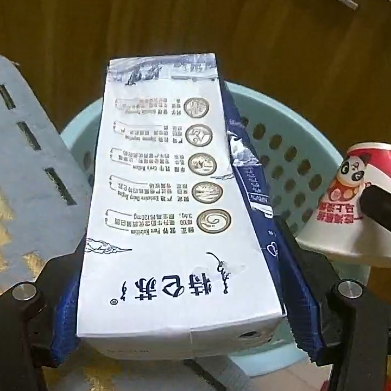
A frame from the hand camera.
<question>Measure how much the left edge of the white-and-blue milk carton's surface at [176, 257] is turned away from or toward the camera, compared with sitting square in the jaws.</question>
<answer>0 degrees</answer>
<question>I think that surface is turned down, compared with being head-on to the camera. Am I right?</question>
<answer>No</answer>
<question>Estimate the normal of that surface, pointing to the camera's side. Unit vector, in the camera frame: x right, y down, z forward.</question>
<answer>[0.02, -0.64, -0.77]</answer>
